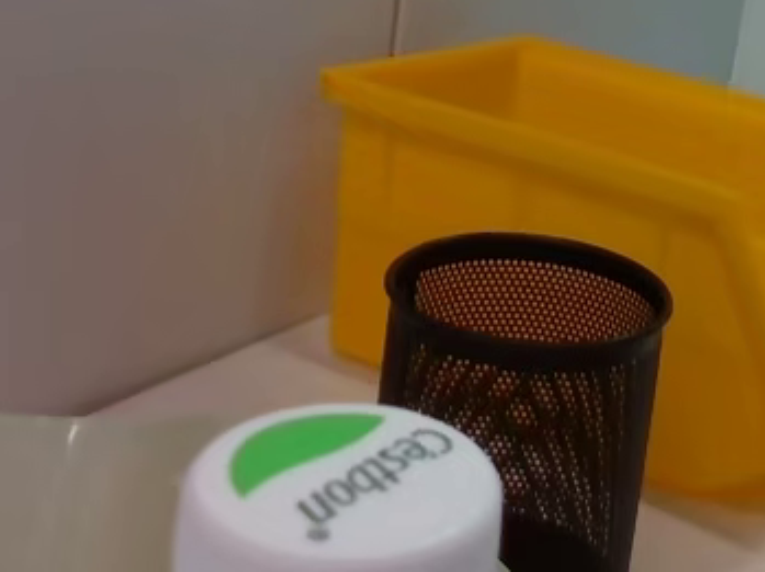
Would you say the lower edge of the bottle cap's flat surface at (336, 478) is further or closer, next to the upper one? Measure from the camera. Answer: Closer
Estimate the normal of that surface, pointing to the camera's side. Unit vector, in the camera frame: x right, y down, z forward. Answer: (0.07, -0.92, -0.40)
